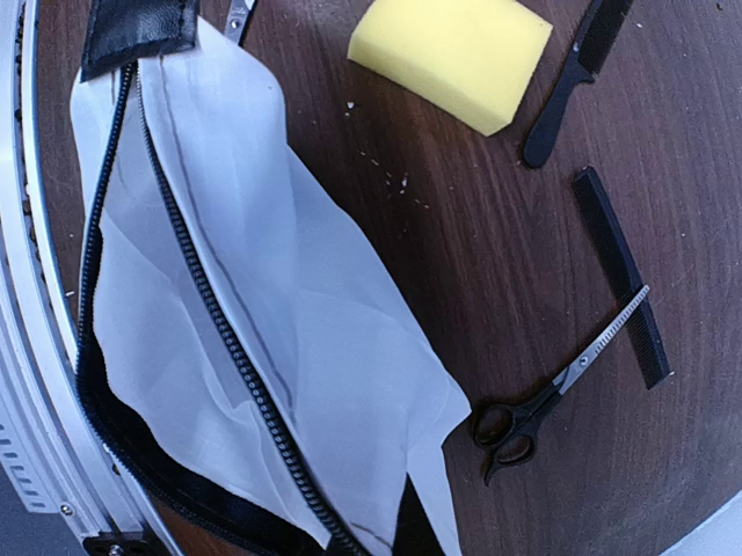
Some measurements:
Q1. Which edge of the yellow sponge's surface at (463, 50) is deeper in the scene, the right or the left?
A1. right

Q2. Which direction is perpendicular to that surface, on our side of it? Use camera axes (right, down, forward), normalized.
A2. x=0.11, y=0.14, z=-0.98

